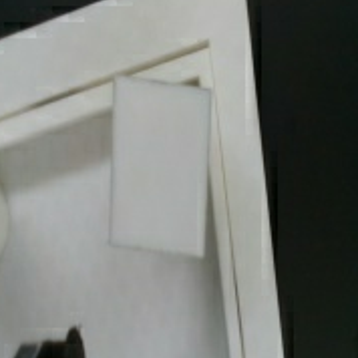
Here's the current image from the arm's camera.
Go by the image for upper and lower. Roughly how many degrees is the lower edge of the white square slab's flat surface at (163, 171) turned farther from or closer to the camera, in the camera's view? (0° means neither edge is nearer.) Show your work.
Normal (right, down, forward): (-0.06, 0.06, -1.00)
Result: Farther from the camera by 3 degrees.
